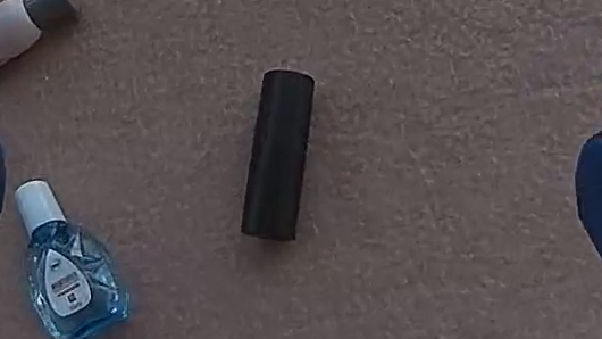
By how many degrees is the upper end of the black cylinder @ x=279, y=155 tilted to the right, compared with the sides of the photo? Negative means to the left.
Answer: 7
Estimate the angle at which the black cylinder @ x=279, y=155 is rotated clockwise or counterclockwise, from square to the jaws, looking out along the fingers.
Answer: 8 degrees clockwise
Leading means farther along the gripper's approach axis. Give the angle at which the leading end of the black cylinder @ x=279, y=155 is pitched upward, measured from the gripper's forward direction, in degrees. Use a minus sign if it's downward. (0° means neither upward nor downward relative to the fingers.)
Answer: 47
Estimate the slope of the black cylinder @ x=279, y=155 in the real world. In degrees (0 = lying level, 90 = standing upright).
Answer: 2 degrees
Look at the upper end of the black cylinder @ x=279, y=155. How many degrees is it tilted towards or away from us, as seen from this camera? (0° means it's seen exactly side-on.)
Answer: 9 degrees away from us
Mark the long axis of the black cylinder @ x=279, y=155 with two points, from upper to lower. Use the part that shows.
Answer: x=289, y=68 and x=269, y=241
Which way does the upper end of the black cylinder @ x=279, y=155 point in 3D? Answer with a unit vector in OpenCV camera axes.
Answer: x=0.10, y=-0.98, z=0.15
